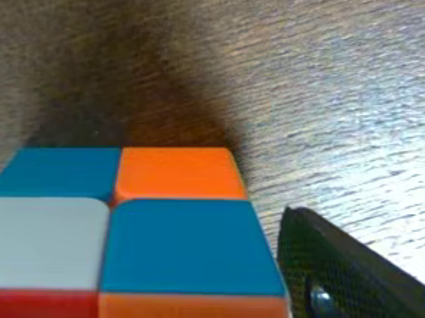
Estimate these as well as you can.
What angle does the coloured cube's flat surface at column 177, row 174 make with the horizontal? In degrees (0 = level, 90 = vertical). 89°.
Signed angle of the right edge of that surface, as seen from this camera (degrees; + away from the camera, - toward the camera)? 4
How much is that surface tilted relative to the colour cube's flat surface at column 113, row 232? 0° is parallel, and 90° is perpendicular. 3°.
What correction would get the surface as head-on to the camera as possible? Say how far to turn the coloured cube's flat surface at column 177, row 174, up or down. Turn it down by 66°.
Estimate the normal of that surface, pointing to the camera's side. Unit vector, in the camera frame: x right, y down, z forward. [0.05, -0.93, -0.37]
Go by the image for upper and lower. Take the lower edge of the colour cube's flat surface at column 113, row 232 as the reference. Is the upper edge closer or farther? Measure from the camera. Farther.
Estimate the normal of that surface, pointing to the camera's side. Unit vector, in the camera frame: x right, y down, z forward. [0.04, -0.91, -0.42]
